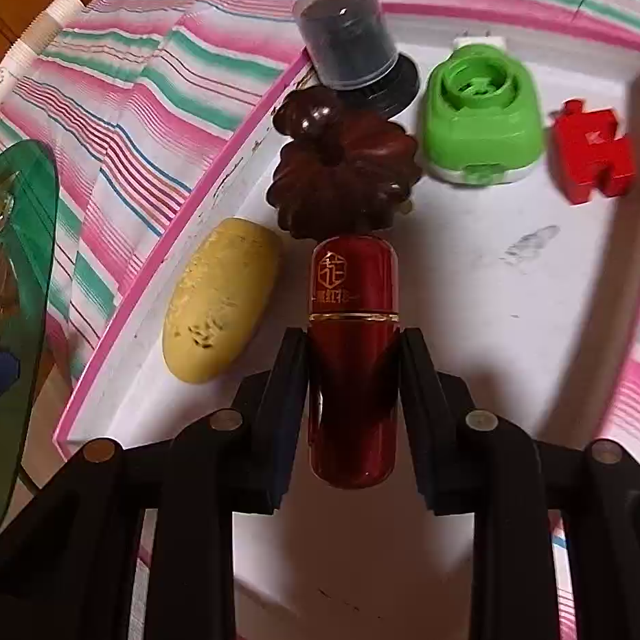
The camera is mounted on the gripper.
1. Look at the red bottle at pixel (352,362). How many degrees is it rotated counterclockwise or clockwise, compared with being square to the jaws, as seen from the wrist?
1 deg clockwise
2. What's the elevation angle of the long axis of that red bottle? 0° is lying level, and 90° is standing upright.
15 deg
